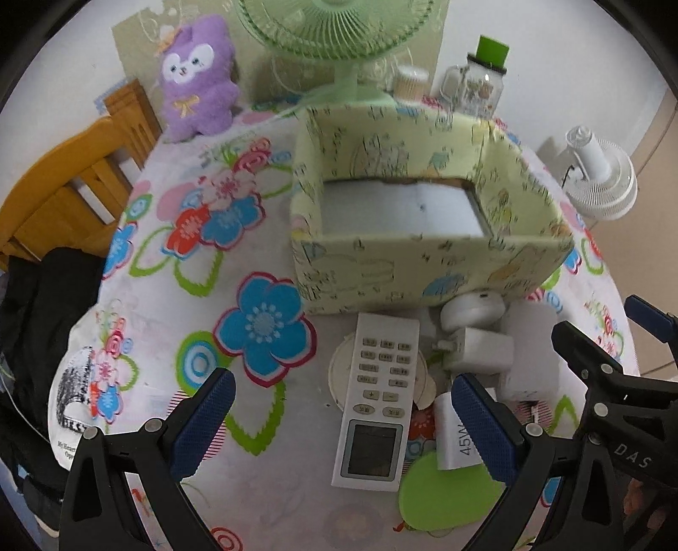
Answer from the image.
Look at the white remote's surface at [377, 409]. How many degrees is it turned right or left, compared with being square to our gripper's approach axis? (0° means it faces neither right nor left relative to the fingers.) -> 0°.
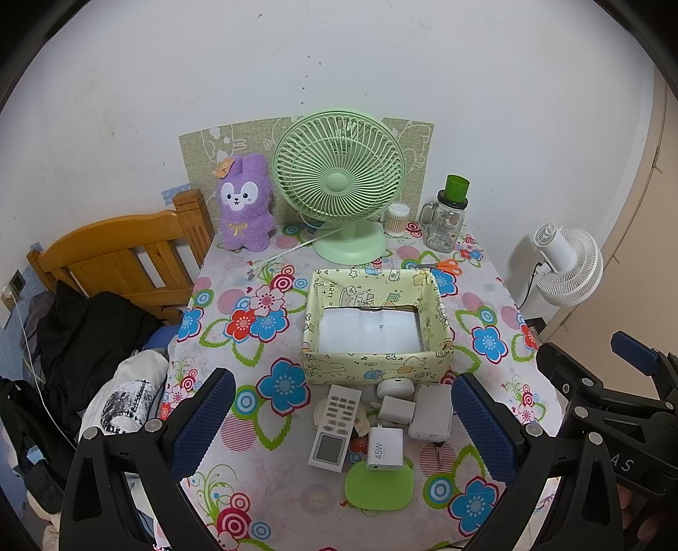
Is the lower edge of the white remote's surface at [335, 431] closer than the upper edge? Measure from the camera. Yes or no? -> Yes.
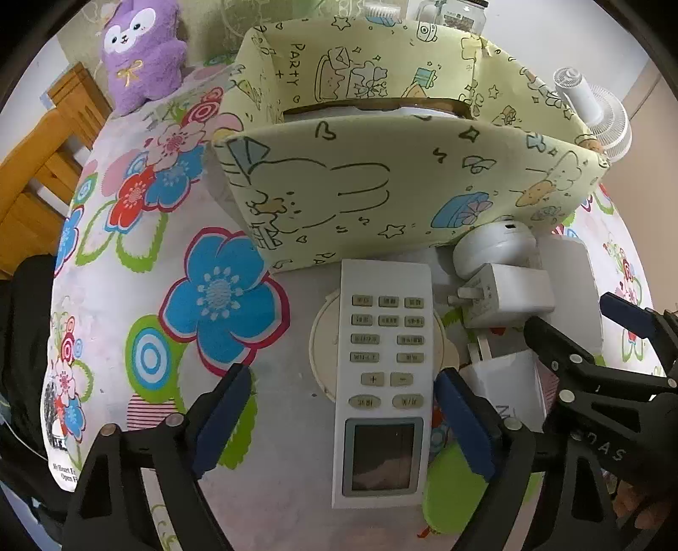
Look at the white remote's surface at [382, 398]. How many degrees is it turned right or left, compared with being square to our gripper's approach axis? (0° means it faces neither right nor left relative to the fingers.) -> 0°.
